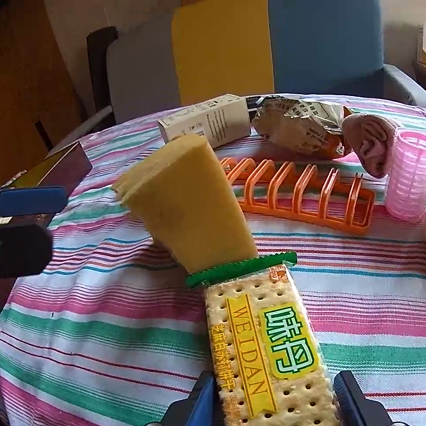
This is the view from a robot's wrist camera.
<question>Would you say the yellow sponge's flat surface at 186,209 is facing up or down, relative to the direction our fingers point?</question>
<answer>Down</answer>
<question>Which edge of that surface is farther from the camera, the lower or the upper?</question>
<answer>Lower</answer>
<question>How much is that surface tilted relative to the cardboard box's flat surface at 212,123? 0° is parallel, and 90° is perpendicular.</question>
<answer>19 degrees</answer>
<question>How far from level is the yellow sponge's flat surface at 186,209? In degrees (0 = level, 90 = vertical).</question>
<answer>70 degrees</answer>
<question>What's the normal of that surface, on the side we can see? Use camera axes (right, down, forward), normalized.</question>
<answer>(0.17, 0.23, -0.96)</answer>
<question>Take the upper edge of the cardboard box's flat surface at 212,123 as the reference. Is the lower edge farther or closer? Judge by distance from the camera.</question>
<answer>Farther</answer>
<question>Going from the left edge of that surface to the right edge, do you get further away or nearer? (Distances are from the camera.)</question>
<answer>Further away</answer>
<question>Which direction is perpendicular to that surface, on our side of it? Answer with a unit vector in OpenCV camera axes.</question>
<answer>(0.36, 0.47, -0.81)</answer>
